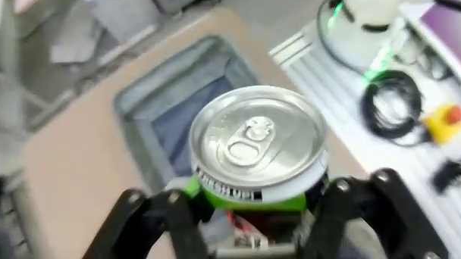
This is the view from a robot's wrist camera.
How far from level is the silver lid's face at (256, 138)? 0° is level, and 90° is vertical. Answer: 17 degrees
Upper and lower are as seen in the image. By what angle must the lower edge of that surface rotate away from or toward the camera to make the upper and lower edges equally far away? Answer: turn it away from the camera by 30 degrees
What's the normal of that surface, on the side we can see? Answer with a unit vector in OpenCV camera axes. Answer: x=-0.14, y=-0.54, z=-0.83
